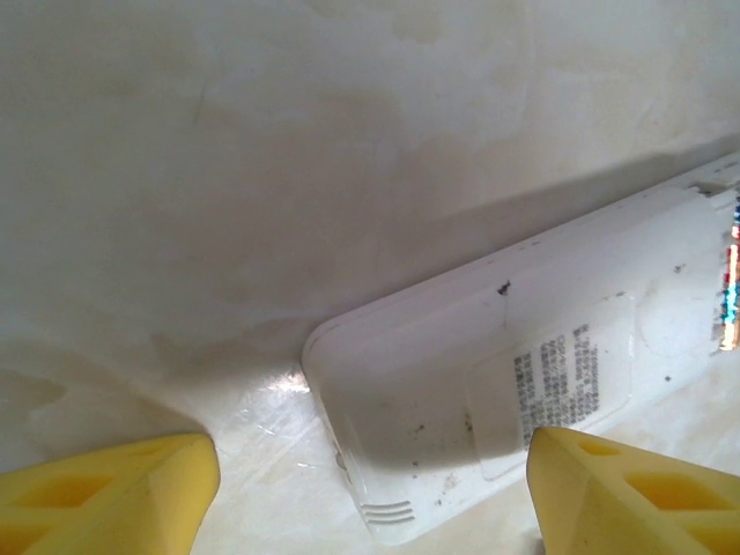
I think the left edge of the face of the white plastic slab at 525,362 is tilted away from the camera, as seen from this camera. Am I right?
Nope.

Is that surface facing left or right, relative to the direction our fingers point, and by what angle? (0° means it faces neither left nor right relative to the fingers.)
Right by 21 degrees.

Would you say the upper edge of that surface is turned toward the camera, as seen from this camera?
Yep.

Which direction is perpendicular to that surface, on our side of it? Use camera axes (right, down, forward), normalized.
[0.36, 0.30, -0.88]

